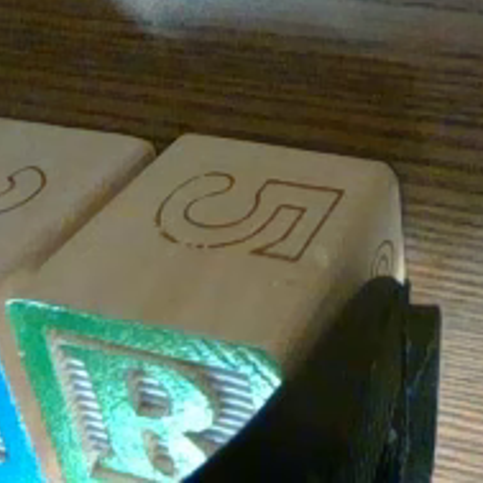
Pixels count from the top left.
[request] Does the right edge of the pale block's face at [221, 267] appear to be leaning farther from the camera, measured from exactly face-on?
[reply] no
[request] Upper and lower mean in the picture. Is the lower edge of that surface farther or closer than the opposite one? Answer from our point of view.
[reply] closer
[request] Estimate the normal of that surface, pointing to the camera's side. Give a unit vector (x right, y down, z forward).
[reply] x=-0.17, y=-0.76, z=-0.63
